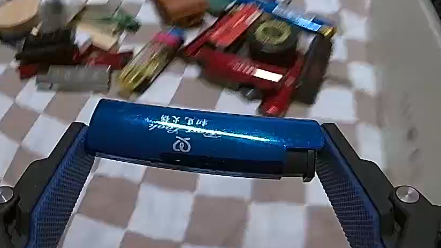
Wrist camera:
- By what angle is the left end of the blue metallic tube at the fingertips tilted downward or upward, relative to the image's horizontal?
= 6° up
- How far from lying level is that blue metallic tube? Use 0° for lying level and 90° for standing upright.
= 7°
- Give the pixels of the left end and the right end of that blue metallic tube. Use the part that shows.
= column 86, row 125 and column 324, row 150
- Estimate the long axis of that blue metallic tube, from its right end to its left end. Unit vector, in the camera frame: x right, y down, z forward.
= x=-0.99, y=-0.10, z=-0.03
